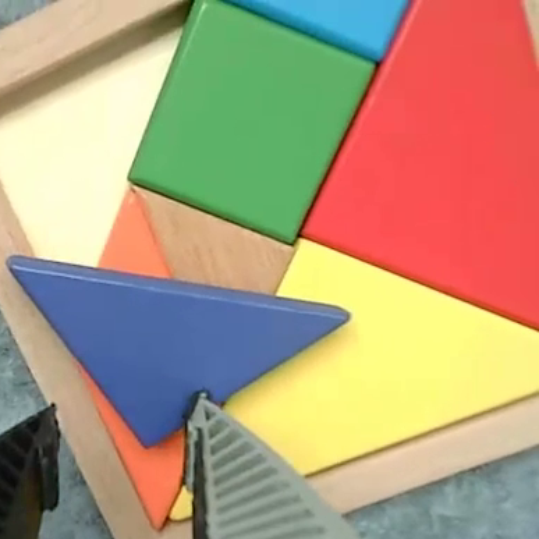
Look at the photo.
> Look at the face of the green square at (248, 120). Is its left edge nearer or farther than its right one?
nearer
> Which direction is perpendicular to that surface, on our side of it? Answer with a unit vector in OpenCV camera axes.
[0.21, 0.15, -0.97]
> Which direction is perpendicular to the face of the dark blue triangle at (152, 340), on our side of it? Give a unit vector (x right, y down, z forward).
[0.16, 0.30, -0.94]
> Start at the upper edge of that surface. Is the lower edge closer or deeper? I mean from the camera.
deeper
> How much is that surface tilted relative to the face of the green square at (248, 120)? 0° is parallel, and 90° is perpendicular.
9°
